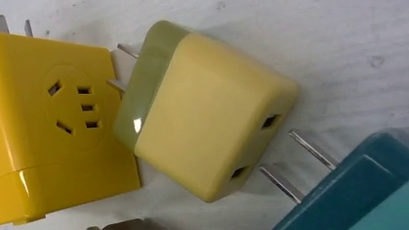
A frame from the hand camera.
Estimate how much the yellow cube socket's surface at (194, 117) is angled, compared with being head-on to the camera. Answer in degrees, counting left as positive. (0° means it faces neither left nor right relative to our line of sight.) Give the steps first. Normal (right, down, forward): (-0.41, 0.03, -0.91)
Result: 25
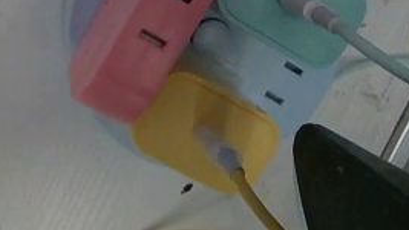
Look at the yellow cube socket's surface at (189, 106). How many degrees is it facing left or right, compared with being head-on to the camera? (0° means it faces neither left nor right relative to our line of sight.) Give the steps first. Normal (right, down, forward): (0.15, 0.29, -0.95)
Result: Right by 7 deg.
